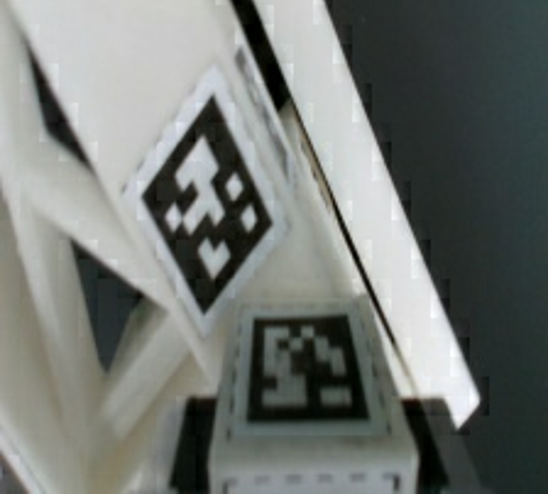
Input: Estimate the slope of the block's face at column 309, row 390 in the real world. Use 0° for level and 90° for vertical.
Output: 88 degrees
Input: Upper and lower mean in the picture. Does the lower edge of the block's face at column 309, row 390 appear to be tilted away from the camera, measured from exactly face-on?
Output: no
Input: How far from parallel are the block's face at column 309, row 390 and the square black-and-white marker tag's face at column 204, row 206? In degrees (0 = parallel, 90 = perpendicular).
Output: 87 degrees
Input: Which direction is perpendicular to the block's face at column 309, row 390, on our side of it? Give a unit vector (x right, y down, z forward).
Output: (0.01, -0.91, -0.41)
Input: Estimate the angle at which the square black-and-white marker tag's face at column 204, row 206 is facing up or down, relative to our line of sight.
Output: 18 degrees down
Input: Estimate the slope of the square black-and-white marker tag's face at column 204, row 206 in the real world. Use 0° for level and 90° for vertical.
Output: 1 degree
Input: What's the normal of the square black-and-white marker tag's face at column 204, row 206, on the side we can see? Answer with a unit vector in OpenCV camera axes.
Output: (0.03, 0.36, -0.93)
